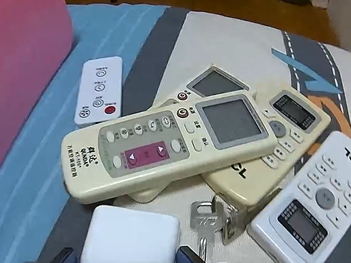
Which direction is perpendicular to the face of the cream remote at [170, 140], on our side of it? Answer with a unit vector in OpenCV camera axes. [0.03, -0.59, -0.80]
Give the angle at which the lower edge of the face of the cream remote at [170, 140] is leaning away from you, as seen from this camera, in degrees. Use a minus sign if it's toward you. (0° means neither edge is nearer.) -35
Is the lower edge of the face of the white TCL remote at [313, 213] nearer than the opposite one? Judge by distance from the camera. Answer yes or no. Yes.
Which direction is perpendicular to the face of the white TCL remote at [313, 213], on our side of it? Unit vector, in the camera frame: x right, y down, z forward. [-0.01, -0.61, -0.79]
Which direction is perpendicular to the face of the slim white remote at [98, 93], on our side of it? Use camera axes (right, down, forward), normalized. [-0.03, -0.62, -0.79]
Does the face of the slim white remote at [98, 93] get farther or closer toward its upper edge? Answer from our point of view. Farther.
